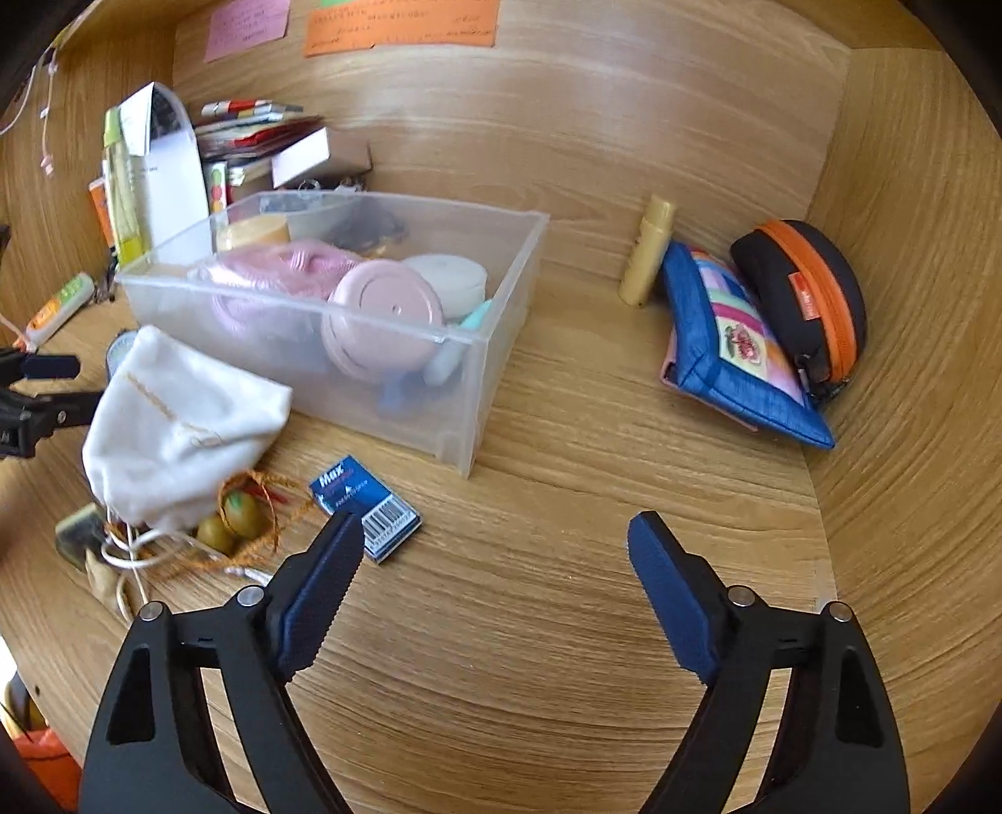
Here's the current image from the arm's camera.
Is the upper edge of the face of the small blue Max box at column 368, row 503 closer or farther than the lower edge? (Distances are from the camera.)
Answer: farther
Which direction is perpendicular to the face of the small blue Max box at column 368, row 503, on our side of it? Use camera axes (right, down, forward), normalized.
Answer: x=0.15, y=-0.71, z=-0.69
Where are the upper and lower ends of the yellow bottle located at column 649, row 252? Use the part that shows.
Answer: column 665, row 199 and column 631, row 305
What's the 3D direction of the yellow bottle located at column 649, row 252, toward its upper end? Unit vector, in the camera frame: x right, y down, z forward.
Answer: x=0.11, y=-0.70, z=-0.71
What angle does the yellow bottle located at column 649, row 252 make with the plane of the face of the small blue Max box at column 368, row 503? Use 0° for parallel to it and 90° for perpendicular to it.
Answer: 88 degrees
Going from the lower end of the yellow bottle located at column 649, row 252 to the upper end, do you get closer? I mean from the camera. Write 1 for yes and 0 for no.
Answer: 1
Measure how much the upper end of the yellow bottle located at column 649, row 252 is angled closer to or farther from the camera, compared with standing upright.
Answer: closer by 1 degree
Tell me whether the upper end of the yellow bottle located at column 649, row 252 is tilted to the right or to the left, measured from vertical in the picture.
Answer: right
